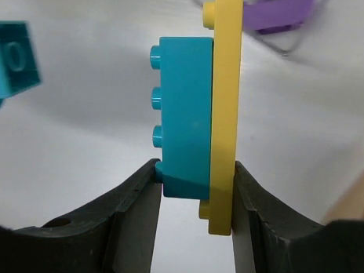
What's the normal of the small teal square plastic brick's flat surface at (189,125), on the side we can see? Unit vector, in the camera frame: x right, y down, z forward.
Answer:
x=-0.15, y=0.29, z=-0.94
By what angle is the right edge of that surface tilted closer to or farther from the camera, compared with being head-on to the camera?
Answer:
closer to the camera by 8°
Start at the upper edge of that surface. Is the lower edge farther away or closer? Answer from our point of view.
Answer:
farther away
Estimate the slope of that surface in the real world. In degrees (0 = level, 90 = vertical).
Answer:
11°
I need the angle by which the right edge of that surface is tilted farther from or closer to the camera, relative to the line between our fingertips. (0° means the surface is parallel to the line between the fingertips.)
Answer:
closer to the camera by 4°
